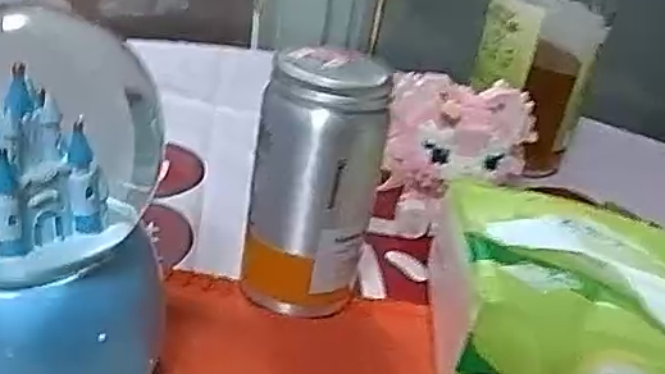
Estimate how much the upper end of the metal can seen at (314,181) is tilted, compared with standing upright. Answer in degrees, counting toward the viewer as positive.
-10
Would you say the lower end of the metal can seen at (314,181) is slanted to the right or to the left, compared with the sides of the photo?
to the left
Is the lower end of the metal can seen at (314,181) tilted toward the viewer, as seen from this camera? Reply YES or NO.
NO
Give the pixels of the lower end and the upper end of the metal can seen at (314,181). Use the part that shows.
(291,314) and (336,48)
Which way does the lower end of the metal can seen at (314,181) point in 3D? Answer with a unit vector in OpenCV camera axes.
x=-0.18, y=0.92, z=0.36
